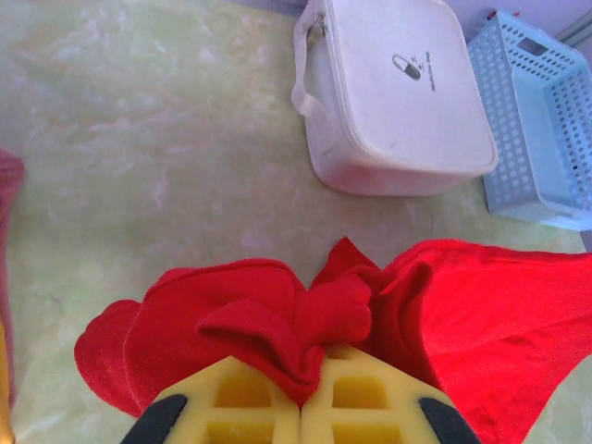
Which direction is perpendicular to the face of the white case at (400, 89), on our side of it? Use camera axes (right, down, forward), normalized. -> x=0.42, y=-0.27, z=-0.87
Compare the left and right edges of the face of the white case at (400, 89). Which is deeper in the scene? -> the right edge
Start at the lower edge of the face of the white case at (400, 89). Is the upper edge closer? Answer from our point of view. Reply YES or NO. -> NO
